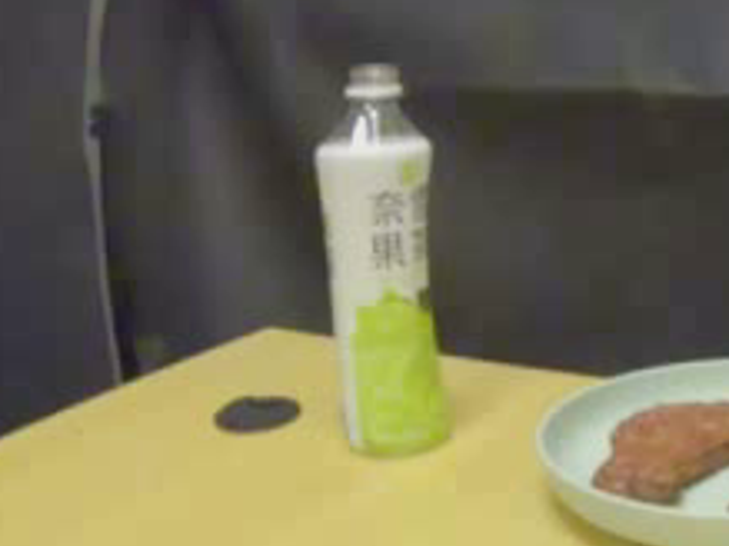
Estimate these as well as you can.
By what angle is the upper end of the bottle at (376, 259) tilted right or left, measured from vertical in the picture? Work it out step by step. Ends: upper (371, 64); lower (404, 454)
Result: 5° left
